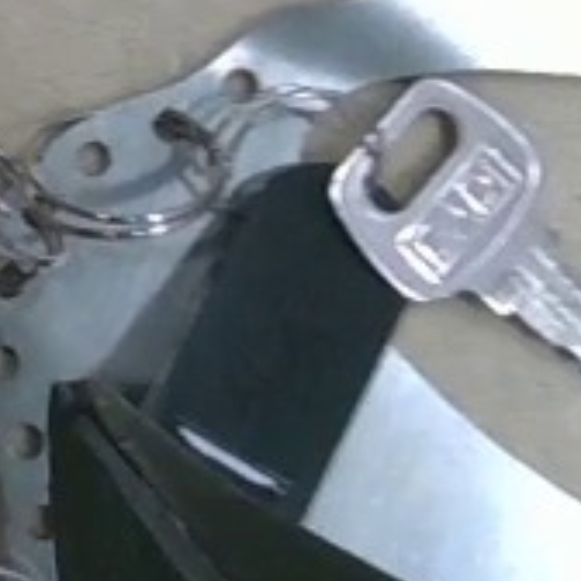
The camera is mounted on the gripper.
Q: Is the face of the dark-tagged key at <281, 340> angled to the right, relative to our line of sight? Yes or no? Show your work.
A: Normal (right, down, forward): (0.27, 0.01, -0.96)
Result: Yes.
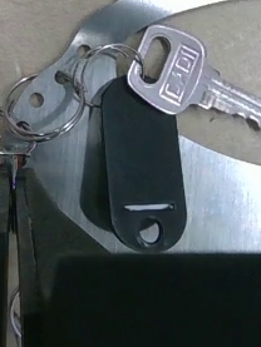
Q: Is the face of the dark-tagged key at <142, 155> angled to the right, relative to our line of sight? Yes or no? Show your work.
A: Normal (right, down, forward): (0.24, -0.04, -0.97)
Result: Yes.
